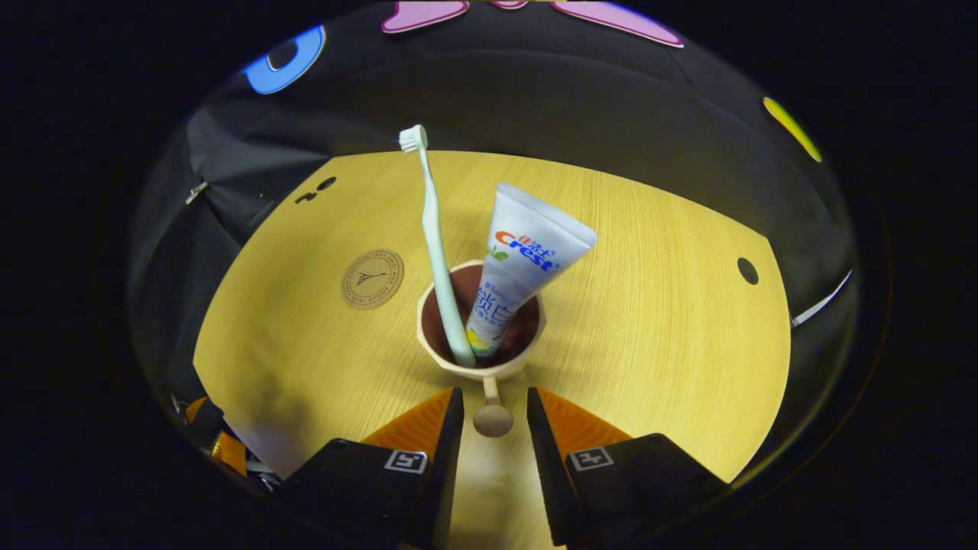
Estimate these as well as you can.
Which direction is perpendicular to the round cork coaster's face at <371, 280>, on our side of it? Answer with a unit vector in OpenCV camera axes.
x=-0.10, y=-0.51, z=-0.86
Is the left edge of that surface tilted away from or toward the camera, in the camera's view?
away
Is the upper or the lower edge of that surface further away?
upper
